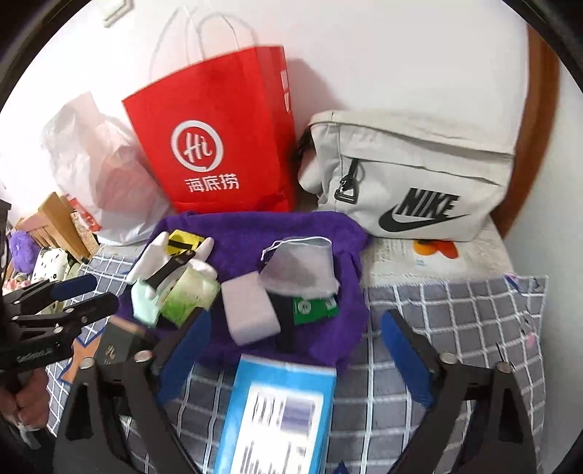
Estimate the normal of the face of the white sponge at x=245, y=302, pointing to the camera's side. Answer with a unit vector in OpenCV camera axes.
x=-0.23, y=-0.79, z=-0.57
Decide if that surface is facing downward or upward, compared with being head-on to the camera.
Up
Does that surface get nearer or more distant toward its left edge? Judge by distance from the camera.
More distant
